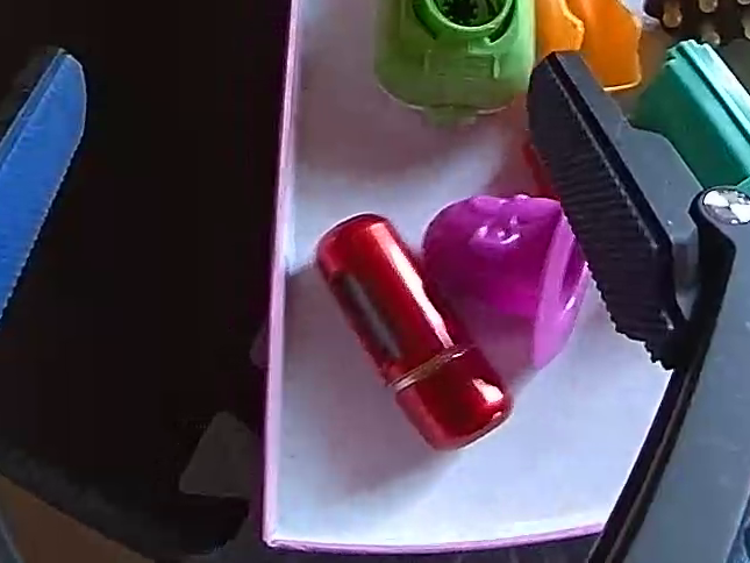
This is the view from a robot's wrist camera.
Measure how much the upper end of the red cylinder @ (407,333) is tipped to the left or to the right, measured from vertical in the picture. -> to the left by 31°
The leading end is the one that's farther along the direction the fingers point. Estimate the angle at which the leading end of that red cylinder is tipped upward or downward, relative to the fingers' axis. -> upward by 26°
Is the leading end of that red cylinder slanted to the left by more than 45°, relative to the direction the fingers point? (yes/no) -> no
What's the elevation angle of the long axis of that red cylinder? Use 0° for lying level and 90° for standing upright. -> 2°
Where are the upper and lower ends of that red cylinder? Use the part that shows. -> (341,222) and (474,442)
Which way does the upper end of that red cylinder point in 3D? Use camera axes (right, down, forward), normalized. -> (-0.48, -0.86, 0.19)
